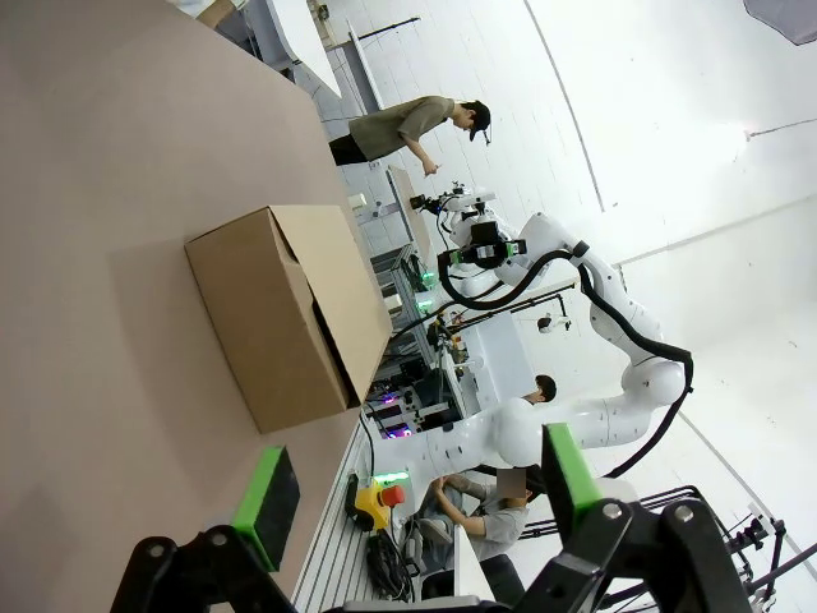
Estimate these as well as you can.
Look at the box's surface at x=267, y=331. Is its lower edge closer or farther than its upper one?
Farther.
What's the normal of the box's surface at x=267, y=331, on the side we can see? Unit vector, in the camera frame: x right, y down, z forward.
[-0.04, 0.22, -0.97]
